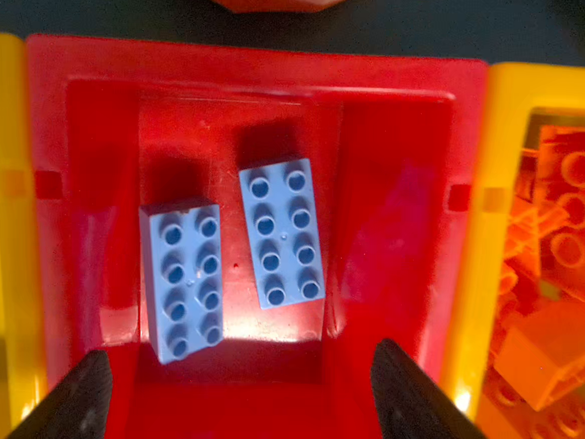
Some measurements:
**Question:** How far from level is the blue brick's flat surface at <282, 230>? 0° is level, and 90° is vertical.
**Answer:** 4 deg

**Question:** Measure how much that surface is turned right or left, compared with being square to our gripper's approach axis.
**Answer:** Right by 4 deg

